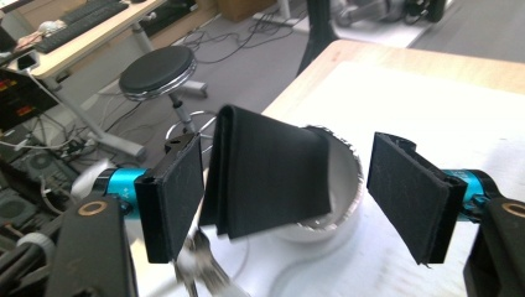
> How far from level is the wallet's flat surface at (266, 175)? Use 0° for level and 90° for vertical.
77°
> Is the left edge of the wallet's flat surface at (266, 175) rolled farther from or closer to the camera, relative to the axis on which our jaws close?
Closer
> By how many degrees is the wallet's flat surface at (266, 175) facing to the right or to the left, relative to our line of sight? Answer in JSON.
{"direction": "right", "degrees": 53}
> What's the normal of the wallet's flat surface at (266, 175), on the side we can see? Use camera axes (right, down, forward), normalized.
[0.79, 0.05, -0.61]
